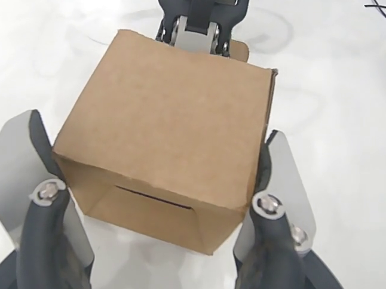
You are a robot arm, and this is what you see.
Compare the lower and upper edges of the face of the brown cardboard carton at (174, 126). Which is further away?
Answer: The upper edge.
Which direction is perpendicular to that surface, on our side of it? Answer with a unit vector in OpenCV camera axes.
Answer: [0.20, -0.47, -0.86]
